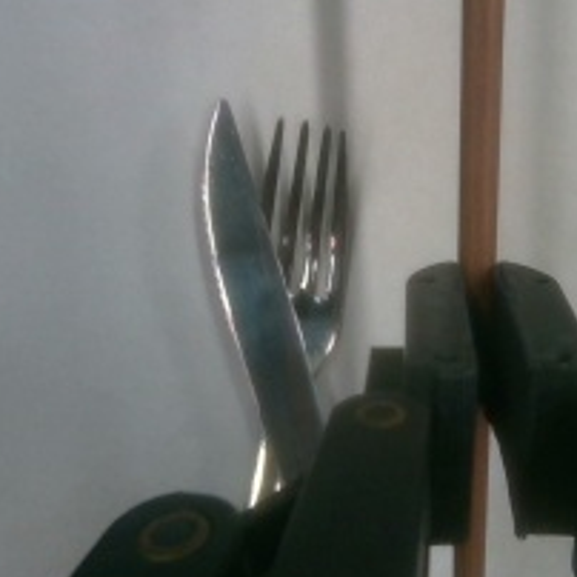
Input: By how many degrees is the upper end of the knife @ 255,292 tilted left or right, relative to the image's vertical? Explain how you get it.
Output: Ends: upper 204,104; lower 307,475
Result: 15 deg left.
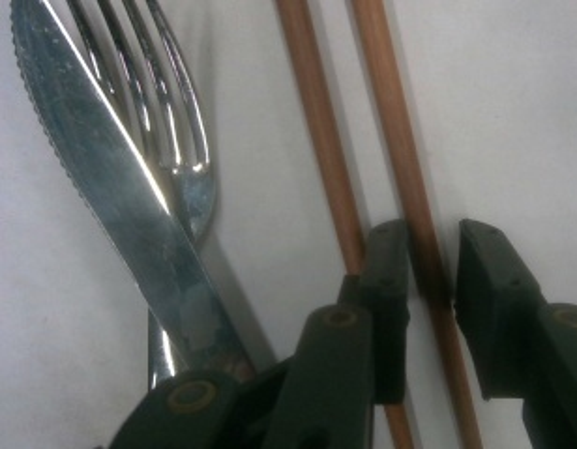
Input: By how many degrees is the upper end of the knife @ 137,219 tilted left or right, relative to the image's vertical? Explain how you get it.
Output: Ends: upper 9,1; lower 234,387
Result: 30 deg left.
